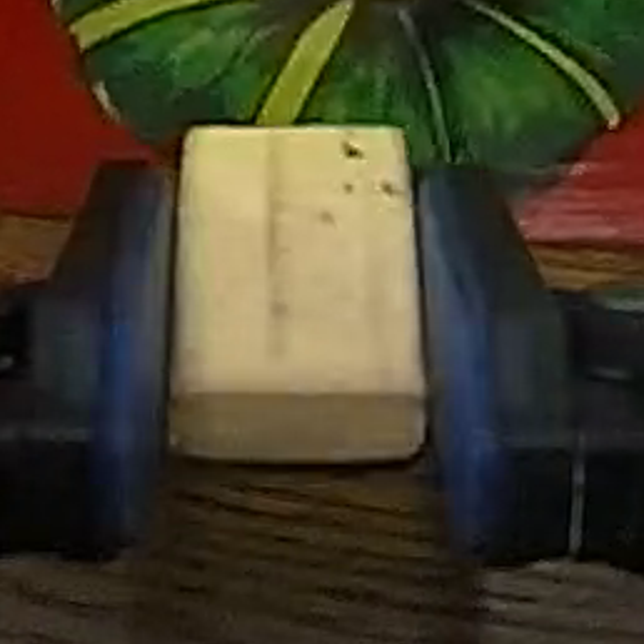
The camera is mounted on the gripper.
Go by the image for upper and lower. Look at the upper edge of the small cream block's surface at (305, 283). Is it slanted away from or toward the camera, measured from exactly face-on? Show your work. Normal (right, down, forward): (0.00, -0.69, -0.72)
Result: away
